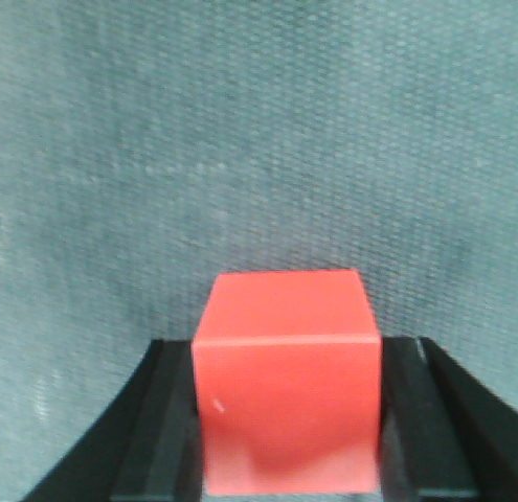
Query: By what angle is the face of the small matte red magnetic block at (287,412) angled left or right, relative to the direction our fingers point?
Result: 1° left.
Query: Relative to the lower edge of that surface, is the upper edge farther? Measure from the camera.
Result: Nope.
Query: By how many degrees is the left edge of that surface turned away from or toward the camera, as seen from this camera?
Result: 1° away.
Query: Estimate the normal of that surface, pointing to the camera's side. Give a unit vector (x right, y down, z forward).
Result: x=-0.06, y=0.32, z=-0.94
